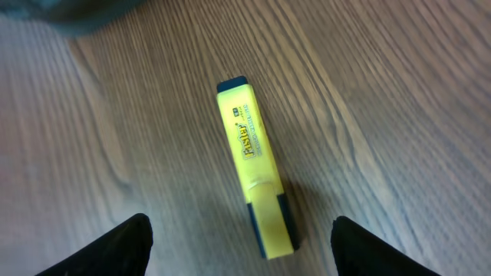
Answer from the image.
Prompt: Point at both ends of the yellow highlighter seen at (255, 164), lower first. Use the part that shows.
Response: (282, 255) and (230, 79)

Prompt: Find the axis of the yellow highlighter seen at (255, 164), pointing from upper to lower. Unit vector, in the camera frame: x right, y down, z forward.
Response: (0.27, 0.92, -0.27)

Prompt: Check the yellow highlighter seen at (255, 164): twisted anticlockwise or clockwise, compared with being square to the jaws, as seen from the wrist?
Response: anticlockwise

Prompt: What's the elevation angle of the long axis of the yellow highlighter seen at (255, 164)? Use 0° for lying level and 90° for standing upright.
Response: 2°

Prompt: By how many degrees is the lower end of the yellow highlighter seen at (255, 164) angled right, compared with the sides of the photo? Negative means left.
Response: 17

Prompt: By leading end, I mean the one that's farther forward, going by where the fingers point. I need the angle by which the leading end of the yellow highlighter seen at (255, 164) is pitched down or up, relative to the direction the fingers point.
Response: up by 49°

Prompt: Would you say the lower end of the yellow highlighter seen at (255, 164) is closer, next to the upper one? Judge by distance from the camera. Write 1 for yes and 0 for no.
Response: 1

